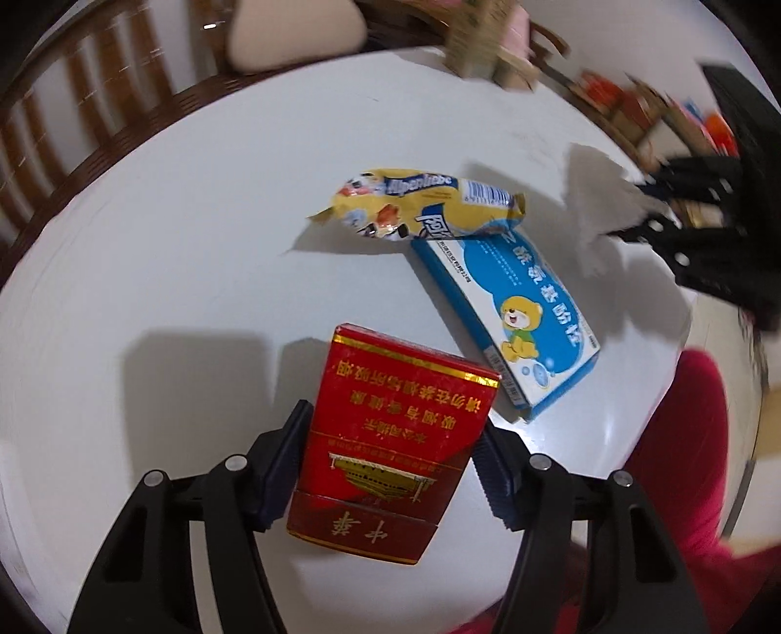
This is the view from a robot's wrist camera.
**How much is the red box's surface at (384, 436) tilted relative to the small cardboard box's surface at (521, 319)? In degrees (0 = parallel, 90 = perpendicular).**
18 deg

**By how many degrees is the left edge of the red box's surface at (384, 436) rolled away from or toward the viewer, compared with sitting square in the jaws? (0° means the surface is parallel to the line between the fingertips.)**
0 deg

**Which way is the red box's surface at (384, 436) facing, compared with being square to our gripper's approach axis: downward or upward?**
upward

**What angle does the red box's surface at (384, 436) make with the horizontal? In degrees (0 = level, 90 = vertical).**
20 deg

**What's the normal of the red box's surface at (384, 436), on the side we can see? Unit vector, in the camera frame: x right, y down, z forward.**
[0.01, -0.01, -1.00]

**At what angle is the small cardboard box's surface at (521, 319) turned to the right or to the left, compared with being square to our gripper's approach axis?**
2 deg to the right

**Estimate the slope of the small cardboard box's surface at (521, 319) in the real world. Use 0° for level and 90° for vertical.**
3 deg

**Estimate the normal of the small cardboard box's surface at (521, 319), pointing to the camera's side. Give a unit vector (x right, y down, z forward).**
[0.06, -0.31, -0.95]

